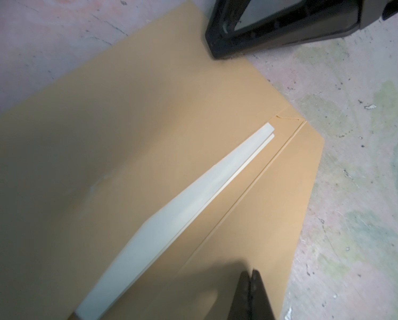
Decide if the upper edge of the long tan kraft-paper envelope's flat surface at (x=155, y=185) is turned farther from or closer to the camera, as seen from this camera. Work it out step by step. Normal (right, down, forward): x=-0.02, y=-0.27, z=-0.96
Result: Farther.
